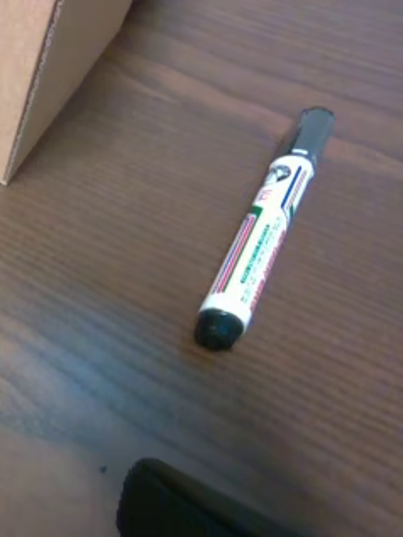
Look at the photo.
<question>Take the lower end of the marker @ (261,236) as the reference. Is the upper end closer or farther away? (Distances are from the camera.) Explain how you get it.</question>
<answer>Ends: upper (319,108); lower (210,349)
Axis, lower to upper (right, down, forward): (0.28, -0.66, 0.70)
Result: farther away</answer>
